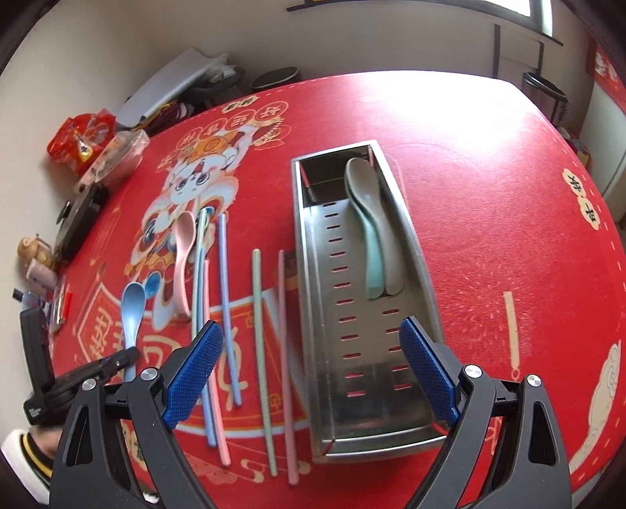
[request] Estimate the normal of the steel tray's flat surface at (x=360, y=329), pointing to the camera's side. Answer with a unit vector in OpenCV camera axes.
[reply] [-0.23, -0.47, -0.85]
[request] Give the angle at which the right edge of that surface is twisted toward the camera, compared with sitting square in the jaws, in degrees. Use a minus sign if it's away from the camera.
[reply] 14
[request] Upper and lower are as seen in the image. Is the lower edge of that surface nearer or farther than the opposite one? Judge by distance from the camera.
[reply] Nearer
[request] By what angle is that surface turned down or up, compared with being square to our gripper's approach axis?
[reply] 43° up
